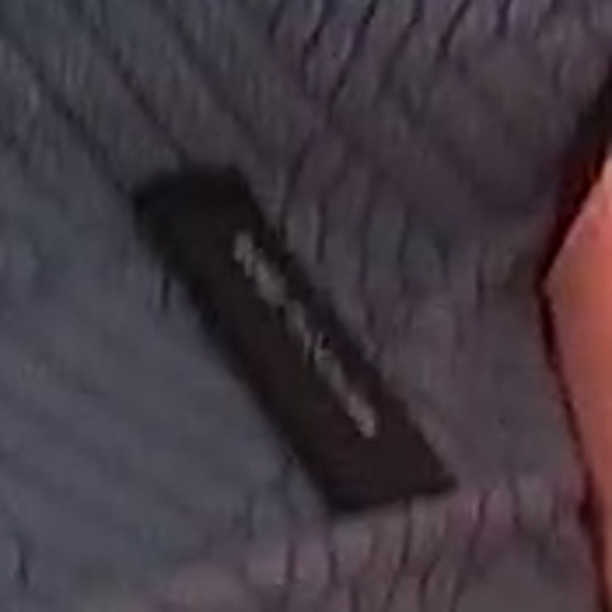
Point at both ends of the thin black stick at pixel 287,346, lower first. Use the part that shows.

410,523 and 164,170

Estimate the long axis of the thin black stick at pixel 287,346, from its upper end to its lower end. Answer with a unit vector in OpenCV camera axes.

[0.50, 0.71, -0.50]

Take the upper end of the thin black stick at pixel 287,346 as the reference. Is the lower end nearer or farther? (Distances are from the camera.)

nearer

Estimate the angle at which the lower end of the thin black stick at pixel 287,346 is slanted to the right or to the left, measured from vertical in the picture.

right by 35 deg

